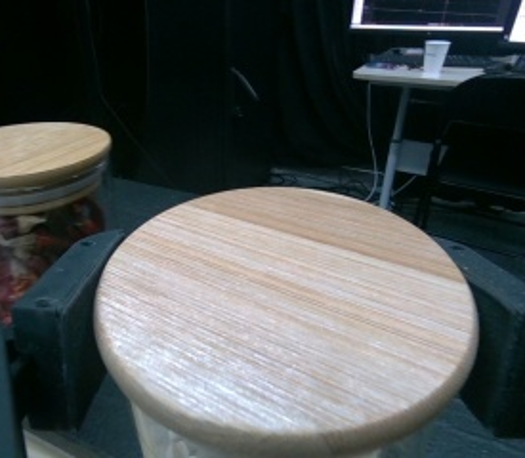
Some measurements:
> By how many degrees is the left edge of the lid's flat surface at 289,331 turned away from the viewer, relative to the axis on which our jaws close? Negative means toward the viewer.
4
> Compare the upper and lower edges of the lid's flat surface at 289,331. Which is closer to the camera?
lower
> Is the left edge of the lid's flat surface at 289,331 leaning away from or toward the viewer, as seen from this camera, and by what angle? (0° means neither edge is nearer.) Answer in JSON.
{"direction": "toward", "degrees": 3}
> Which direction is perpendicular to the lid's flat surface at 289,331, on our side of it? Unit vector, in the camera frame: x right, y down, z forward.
(0.00, -0.80, -0.60)
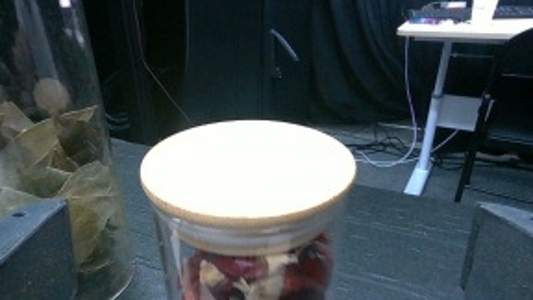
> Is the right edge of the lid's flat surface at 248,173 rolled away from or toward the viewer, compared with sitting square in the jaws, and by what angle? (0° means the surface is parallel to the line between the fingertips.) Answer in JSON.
{"direction": "toward", "degrees": 3}
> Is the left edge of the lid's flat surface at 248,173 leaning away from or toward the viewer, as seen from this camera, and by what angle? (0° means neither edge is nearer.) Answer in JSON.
{"direction": "away", "degrees": 2}
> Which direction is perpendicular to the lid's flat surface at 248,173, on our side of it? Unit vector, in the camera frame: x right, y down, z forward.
(0.00, -0.90, -0.43)
